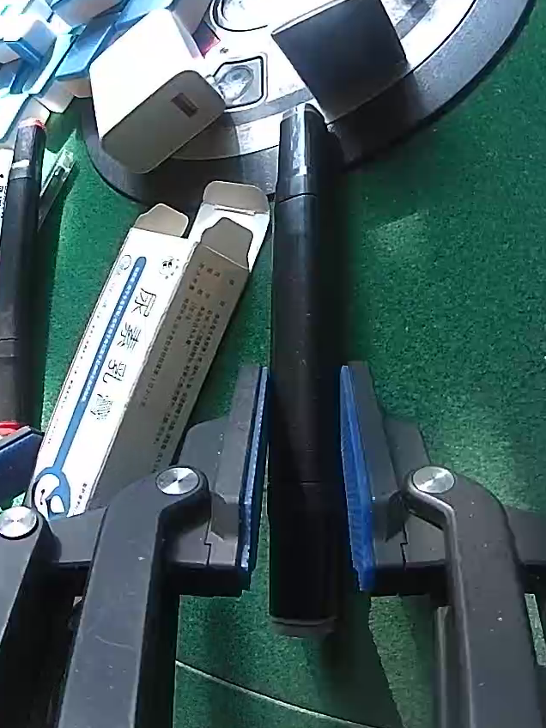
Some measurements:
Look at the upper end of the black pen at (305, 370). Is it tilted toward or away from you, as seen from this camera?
Away from me
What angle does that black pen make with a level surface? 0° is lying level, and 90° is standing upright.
5 degrees
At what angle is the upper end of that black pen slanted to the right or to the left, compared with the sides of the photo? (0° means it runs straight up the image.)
0 degrees
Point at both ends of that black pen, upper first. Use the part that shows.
(306, 104) and (303, 634)
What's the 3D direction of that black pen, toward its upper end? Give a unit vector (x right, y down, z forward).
[0.03, -0.94, 0.34]
